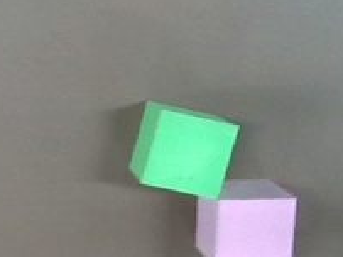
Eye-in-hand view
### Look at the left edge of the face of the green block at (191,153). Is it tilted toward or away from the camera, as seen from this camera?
Toward

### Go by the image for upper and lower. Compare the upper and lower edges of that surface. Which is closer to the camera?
The upper edge

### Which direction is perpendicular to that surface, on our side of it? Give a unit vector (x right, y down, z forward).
[0.21, 0.15, -0.97]

